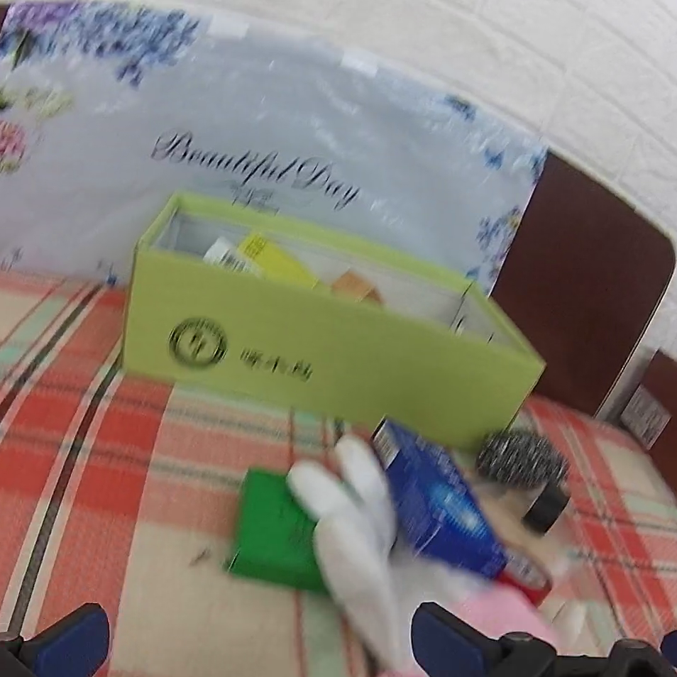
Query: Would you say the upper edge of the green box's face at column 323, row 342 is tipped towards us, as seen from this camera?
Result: yes
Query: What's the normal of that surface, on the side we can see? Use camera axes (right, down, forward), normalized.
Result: (0.11, 0.48, -0.87)
